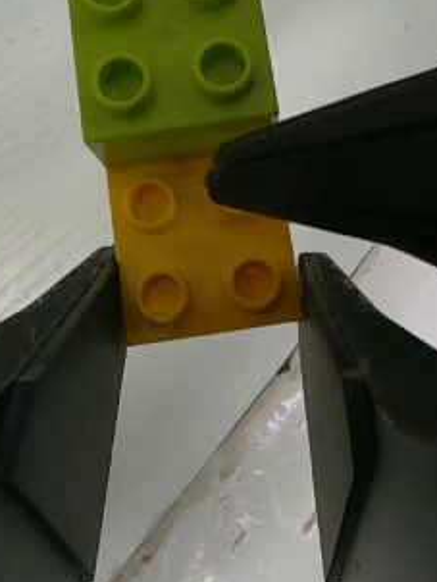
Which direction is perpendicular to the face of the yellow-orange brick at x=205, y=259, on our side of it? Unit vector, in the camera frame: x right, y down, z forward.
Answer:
x=-0.07, y=0.03, z=-1.00
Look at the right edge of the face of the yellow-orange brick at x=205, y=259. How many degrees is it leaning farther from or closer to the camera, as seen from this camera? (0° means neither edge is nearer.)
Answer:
Closer by 5°.
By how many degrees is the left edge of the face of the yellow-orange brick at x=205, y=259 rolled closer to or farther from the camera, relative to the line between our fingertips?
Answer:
Farther by 1°.
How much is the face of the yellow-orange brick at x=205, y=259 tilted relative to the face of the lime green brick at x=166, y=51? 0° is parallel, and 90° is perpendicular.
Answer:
3°.
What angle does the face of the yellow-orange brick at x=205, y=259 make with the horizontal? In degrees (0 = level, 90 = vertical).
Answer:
50°.
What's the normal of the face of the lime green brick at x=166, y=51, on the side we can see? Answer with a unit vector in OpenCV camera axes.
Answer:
x=-0.02, y=0.00, z=-1.00
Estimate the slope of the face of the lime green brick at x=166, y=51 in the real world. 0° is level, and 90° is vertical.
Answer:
47°.
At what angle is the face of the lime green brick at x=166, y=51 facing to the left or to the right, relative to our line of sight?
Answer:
Left by 5°.
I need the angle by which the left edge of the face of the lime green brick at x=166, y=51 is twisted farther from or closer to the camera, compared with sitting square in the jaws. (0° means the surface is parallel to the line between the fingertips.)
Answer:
Closer by 2°.
